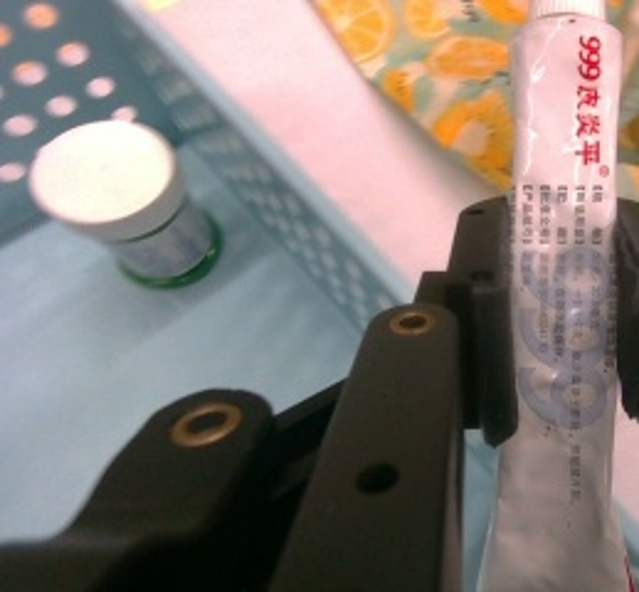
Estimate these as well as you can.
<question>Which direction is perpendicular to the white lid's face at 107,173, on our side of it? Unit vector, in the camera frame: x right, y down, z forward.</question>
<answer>x=-0.18, y=-0.36, z=-0.91</answer>
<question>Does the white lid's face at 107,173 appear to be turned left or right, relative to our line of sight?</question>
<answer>left</answer>
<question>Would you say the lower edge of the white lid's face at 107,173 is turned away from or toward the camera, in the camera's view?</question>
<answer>toward</answer>
